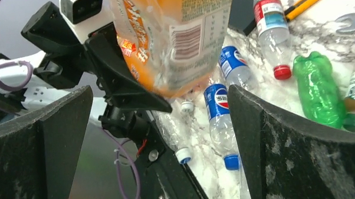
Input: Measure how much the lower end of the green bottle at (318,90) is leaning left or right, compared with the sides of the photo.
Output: Right by 17°.
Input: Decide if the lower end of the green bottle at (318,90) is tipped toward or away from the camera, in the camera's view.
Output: Toward.
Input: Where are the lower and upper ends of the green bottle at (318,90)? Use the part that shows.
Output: (330,129) and (308,53)
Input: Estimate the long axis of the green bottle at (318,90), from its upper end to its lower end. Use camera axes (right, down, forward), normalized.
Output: x=0.00, y=0.96, z=-0.30
